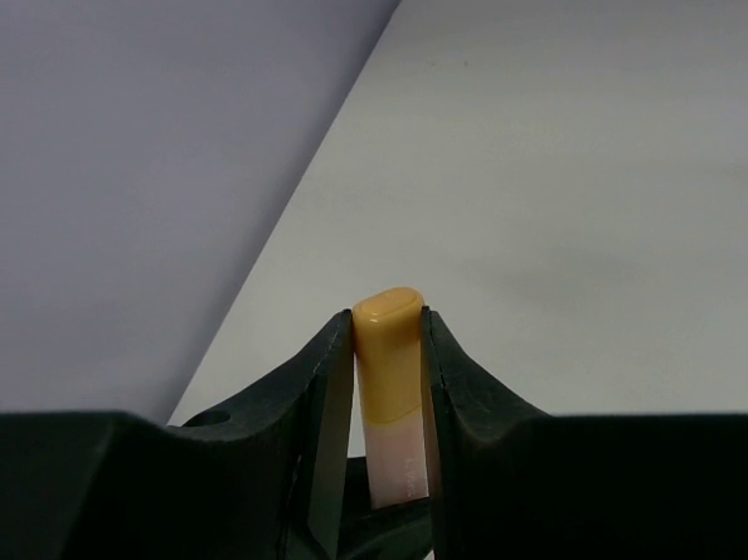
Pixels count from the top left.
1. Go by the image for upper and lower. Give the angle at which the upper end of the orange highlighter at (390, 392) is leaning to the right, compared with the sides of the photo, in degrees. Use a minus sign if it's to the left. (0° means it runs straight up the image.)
-4
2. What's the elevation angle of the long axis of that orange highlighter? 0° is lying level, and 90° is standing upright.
45°
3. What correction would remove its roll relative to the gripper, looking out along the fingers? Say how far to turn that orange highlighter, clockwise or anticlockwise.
Turn it 2° clockwise
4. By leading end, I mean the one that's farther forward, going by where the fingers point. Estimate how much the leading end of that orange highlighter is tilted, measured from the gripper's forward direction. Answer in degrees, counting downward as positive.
-67
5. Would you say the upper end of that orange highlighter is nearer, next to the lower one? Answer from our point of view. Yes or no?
Yes
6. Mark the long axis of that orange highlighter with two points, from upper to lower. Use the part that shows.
(383, 288) and (398, 506)
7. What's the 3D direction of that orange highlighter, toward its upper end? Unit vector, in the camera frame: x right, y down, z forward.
x=-0.07, y=-0.87, z=-0.48
